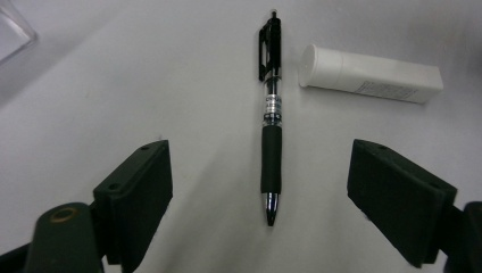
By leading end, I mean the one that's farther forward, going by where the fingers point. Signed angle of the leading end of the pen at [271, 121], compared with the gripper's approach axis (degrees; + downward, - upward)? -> -48
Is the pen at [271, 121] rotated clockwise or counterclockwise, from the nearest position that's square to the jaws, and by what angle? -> CW by 4 deg
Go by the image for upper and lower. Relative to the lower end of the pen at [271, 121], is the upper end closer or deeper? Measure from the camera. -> Deeper
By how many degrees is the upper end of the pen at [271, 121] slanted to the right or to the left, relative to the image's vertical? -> 0 deg
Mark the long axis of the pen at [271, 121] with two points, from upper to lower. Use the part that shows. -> [270, 11] and [271, 225]
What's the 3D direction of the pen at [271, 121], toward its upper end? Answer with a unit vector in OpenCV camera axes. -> [0.05, -0.91, 0.42]
